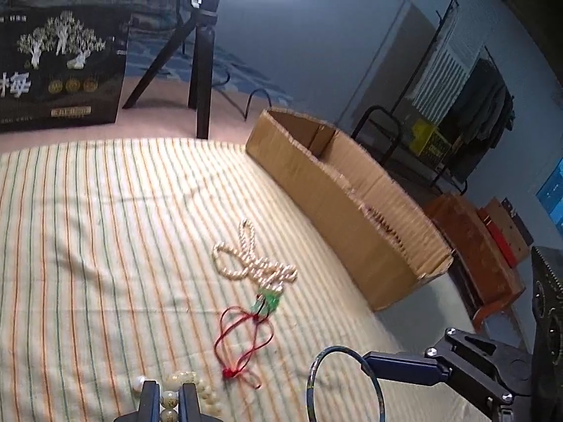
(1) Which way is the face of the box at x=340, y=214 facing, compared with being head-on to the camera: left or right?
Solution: left
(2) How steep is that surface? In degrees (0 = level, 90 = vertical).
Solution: 80 degrees
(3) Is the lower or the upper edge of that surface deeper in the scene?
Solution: lower
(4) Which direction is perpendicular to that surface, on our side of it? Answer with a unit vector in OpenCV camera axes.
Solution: x=-0.74, y=0.21, z=-0.64
